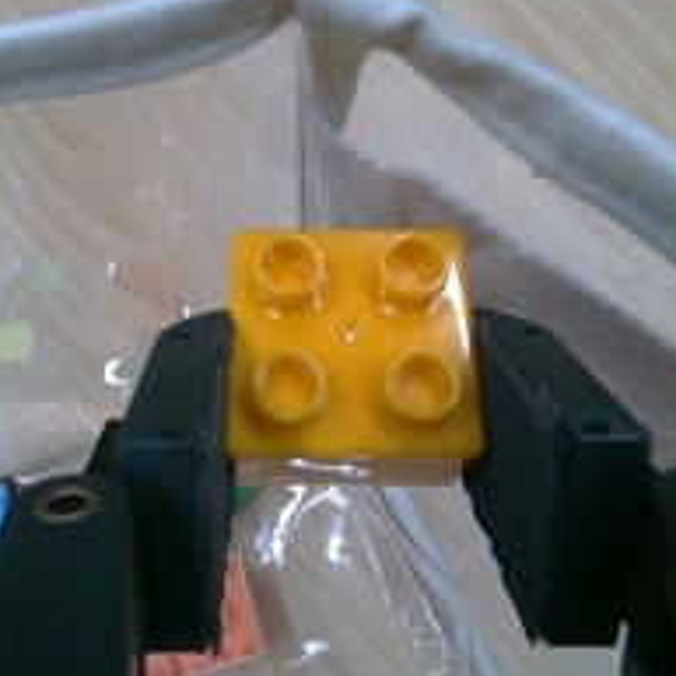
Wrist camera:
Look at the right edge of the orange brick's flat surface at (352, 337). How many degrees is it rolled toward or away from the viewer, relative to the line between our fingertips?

5° toward

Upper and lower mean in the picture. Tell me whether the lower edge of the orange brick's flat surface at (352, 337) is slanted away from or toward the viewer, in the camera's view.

toward

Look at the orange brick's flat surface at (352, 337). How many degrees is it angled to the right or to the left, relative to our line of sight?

0°

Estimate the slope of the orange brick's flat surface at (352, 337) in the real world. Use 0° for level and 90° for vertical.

2°

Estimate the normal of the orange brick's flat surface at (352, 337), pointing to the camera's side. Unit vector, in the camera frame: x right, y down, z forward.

x=-0.01, y=-0.37, z=-0.93

